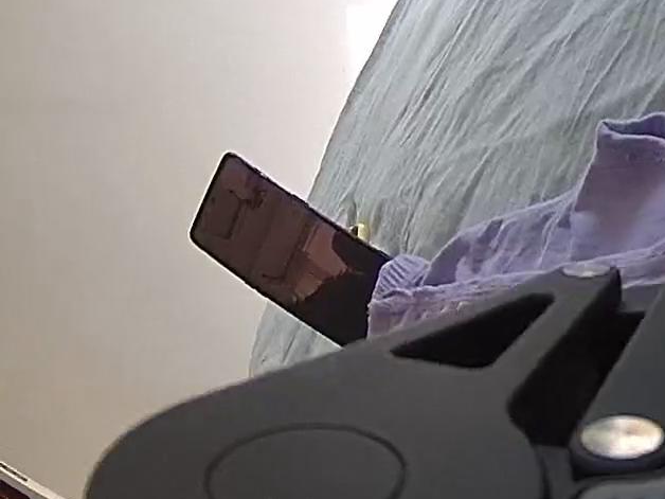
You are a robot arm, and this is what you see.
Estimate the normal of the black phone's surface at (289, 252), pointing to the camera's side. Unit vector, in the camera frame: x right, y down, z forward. [-0.28, 0.03, -0.96]
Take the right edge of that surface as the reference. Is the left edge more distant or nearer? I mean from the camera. more distant
